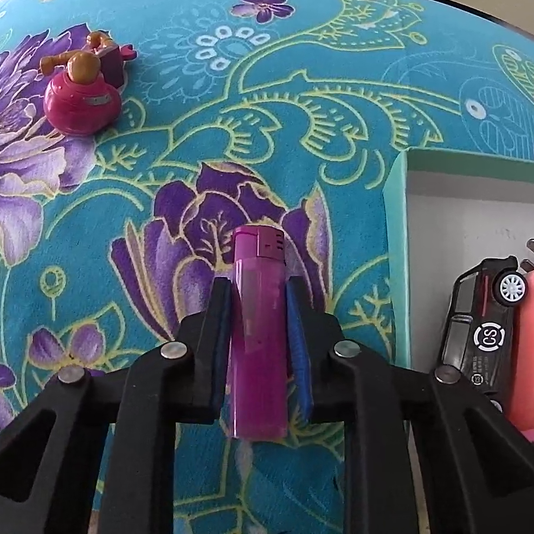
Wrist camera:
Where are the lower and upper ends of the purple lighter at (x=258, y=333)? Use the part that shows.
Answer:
(x=254, y=440) and (x=260, y=225)
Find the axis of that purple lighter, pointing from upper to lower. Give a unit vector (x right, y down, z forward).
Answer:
[-0.01, 0.96, -0.28]
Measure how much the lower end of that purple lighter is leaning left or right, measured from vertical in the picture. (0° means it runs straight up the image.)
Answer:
2 degrees left.
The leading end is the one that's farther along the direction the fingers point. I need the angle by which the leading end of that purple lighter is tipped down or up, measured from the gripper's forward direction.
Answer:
48 degrees up.
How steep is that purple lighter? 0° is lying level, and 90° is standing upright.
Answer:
1 degree.
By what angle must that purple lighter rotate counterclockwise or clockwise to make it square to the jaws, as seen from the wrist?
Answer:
Turn it 2 degrees counterclockwise.
